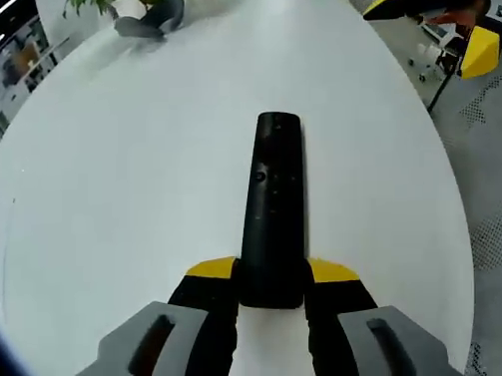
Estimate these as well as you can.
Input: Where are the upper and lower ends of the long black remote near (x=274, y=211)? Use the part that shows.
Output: (x=280, y=113) and (x=268, y=308)
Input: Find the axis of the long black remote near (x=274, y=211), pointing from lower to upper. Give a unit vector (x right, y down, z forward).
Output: (0.11, -0.90, 0.43)
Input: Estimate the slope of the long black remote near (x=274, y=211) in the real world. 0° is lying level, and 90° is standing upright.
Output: 0 deg
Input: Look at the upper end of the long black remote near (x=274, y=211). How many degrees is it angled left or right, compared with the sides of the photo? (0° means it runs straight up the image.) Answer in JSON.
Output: {"direction": "right", "degrees": 4}
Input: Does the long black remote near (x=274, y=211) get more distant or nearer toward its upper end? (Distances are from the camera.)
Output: More distant
